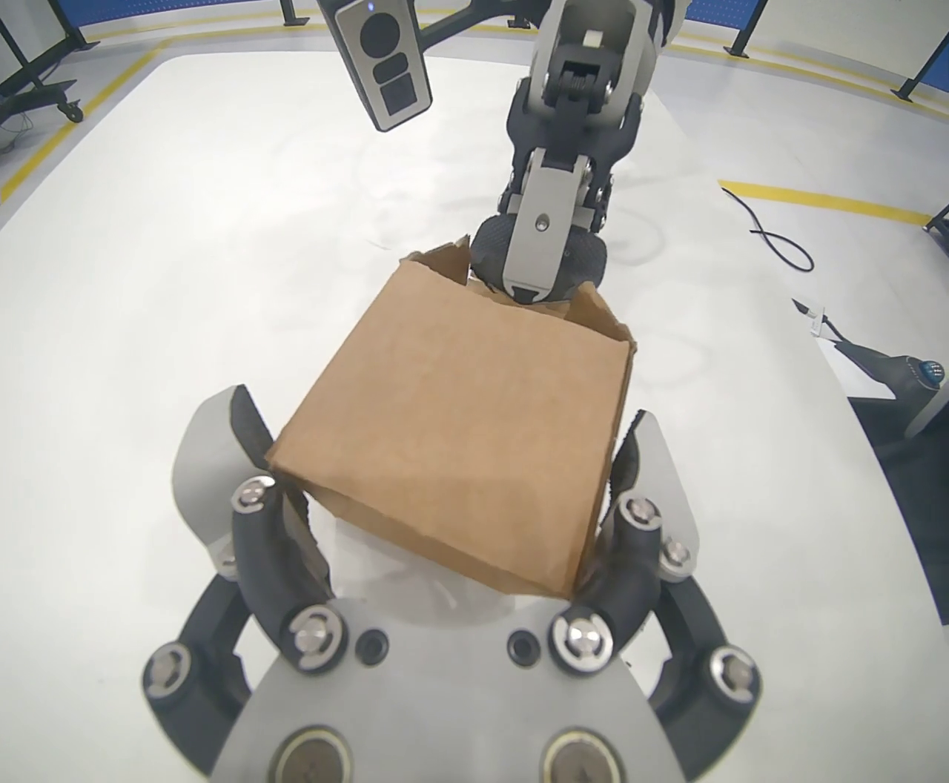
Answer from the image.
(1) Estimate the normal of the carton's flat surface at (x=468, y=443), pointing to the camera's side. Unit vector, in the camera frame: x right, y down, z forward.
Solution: (0.10, -0.45, -0.89)
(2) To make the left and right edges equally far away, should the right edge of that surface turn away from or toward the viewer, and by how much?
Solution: Turn it toward the viewer by 5°.
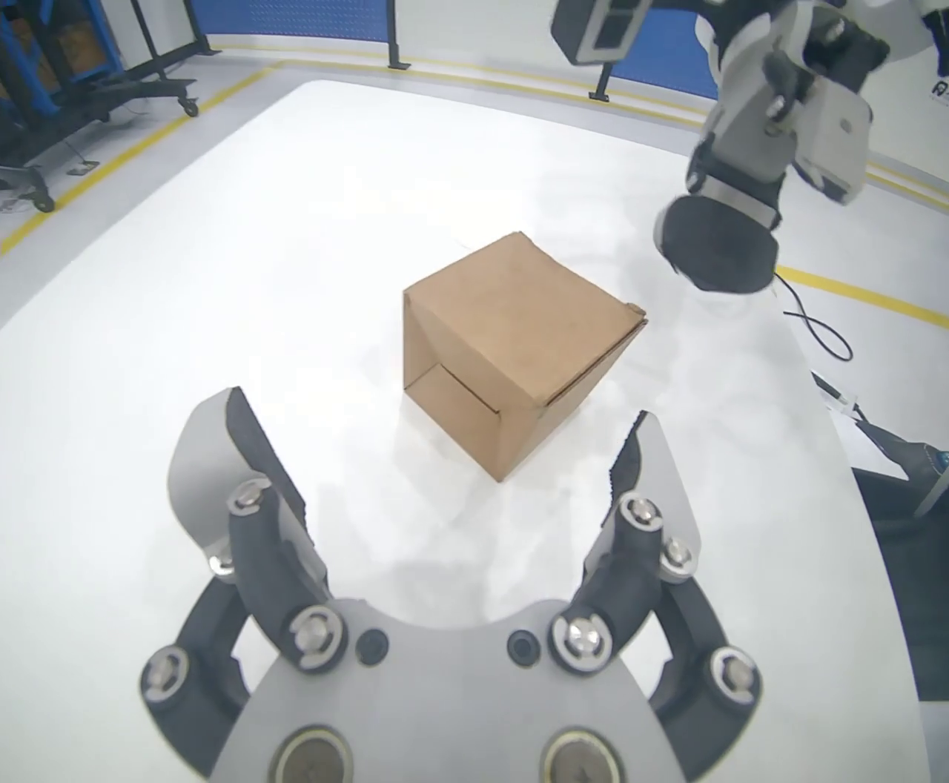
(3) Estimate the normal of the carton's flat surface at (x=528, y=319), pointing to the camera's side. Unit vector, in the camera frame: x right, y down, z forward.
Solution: (0.14, -0.54, -0.83)
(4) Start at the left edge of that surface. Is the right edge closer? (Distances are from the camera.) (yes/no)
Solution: No.
